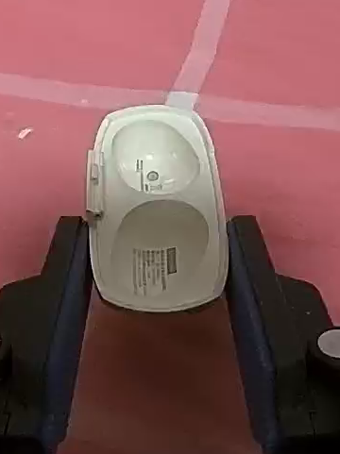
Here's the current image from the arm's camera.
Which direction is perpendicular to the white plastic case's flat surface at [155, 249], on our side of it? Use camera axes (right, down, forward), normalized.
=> [0.01, -0.37, -0.93]
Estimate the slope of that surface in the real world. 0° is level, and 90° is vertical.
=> 13°
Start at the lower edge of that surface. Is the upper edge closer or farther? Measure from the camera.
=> Farther
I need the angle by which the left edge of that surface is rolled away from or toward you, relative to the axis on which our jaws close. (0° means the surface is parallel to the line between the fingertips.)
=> 1° away
